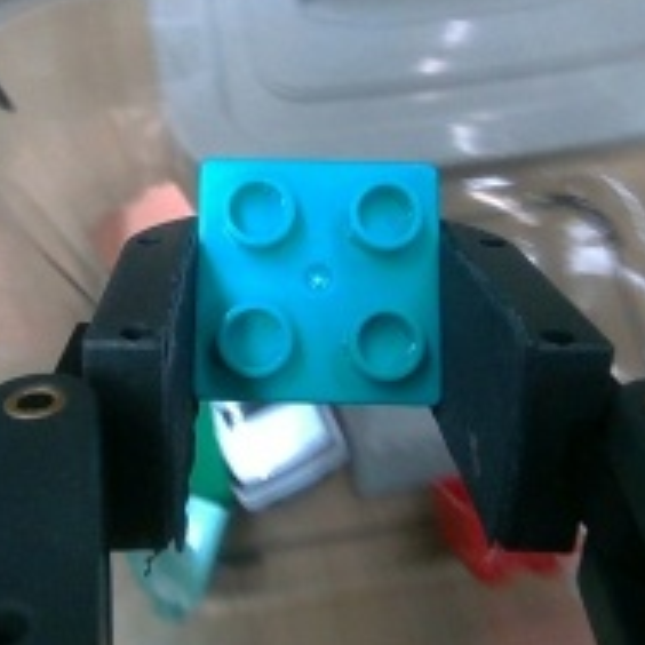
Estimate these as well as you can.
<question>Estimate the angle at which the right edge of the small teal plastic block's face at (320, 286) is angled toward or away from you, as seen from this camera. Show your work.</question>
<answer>Normal (right, down, forward): (0.09, -0.01, -1.00)
Result: Away by 5°</answer>
